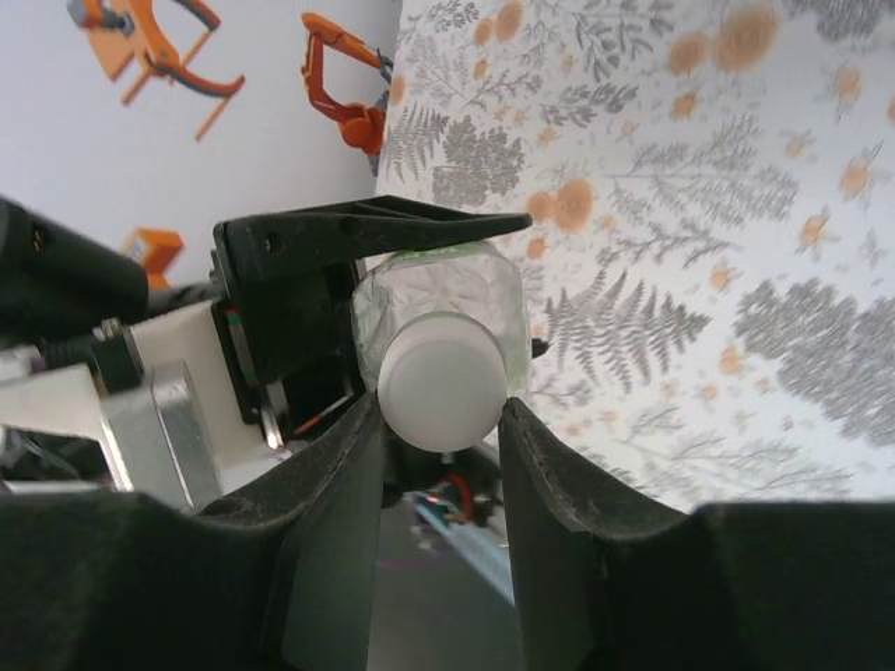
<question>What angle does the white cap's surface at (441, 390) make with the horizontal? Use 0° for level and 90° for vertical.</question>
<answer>56 degrees.</answer>
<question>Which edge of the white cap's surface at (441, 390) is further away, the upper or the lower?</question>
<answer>Lower.</answer>
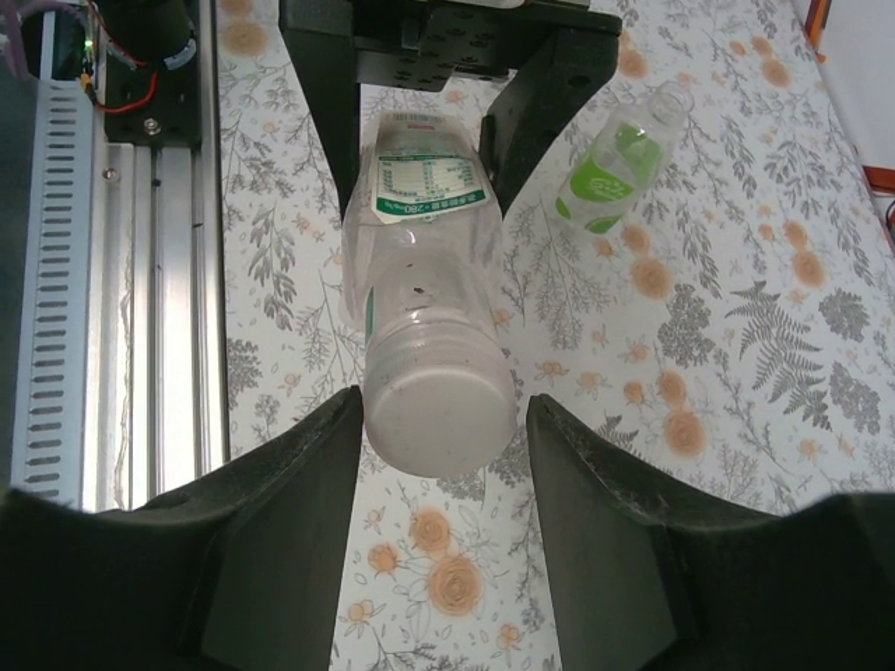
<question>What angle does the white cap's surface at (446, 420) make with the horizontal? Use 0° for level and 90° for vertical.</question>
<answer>50 degrees.</answer>
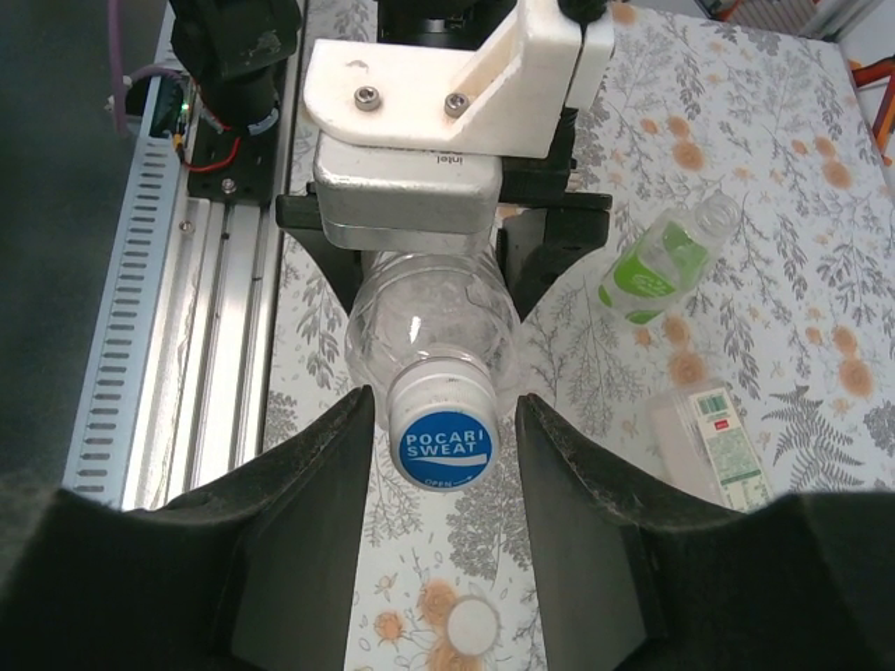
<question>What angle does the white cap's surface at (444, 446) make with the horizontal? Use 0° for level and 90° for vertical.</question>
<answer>46 degrees.</answer>
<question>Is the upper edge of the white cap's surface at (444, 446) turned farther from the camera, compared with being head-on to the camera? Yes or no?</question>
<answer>No.</answer>
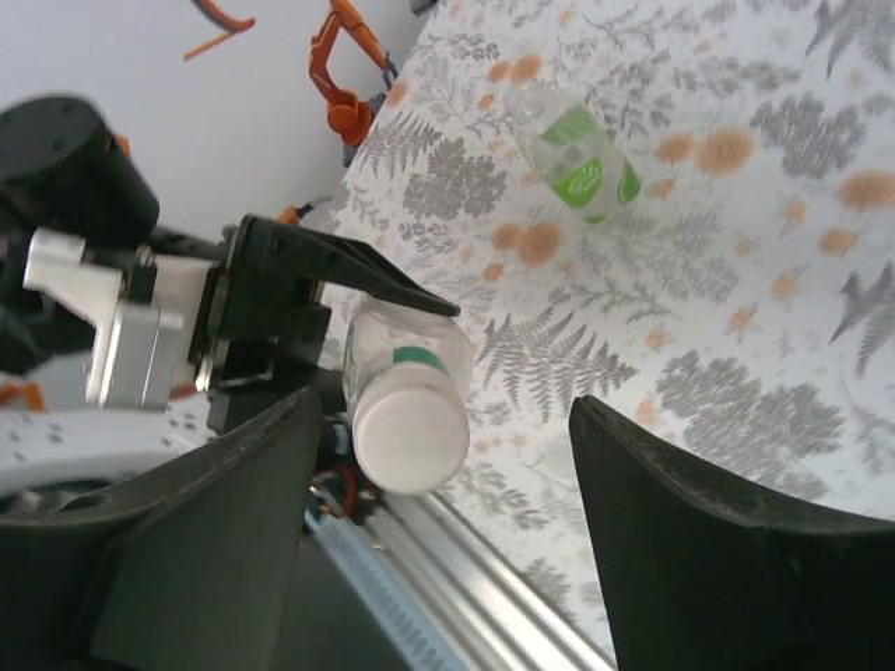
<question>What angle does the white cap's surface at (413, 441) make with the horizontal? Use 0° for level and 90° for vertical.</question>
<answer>51 degrees.</answer>
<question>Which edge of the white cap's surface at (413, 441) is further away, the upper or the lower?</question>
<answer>Lower.</answer>
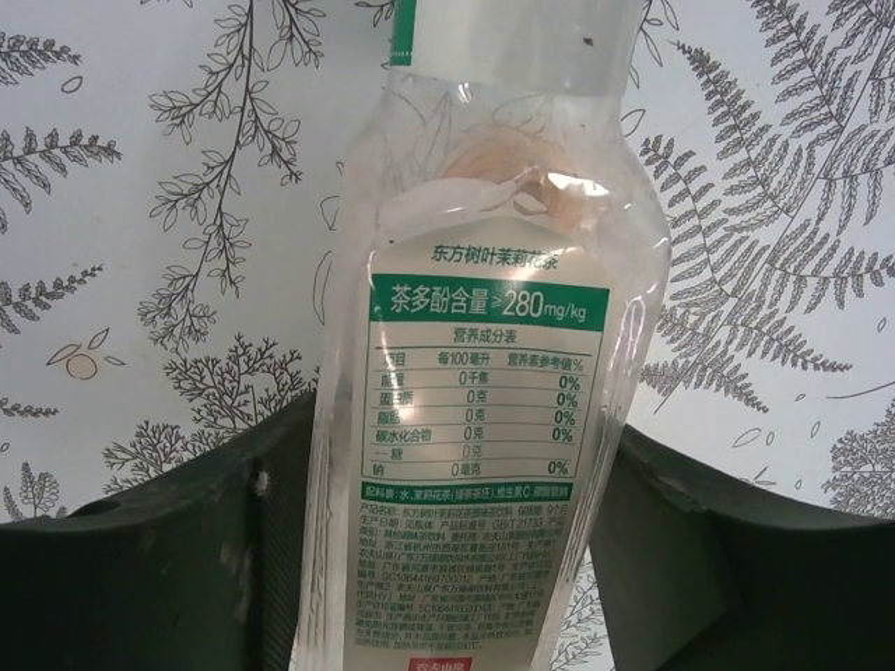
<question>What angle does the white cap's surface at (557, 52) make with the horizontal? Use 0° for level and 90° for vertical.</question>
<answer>5 degrees.</answer>
